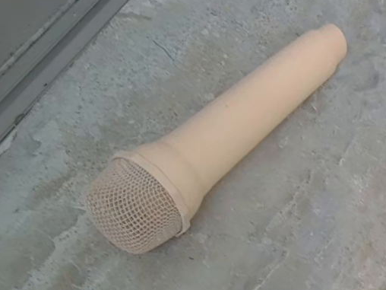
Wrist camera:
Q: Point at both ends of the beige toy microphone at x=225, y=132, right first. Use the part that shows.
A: x=340, y=31 and x=106, y=237
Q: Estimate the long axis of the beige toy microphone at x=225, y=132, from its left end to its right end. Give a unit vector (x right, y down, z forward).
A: (0.63, -0.54, 0.56)
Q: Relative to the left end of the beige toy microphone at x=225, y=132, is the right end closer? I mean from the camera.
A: Nope
